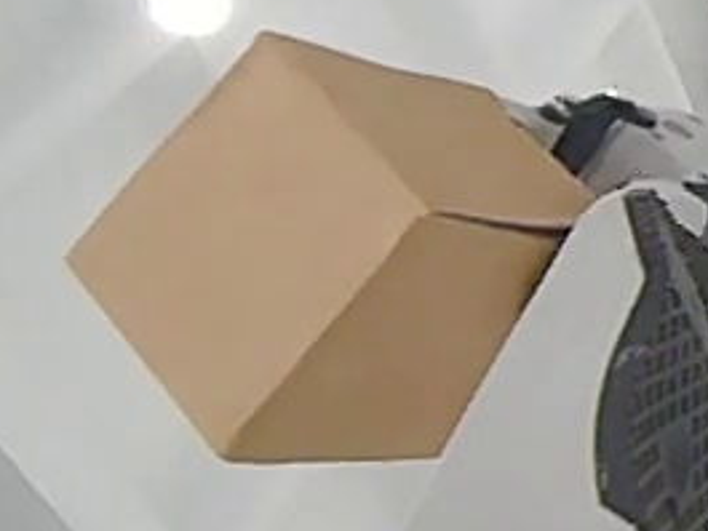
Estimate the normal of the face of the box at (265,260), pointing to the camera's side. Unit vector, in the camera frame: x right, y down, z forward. (-0.68, -0.12, -0.73)
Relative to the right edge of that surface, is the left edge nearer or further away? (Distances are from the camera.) Further away
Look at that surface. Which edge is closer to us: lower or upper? Lower
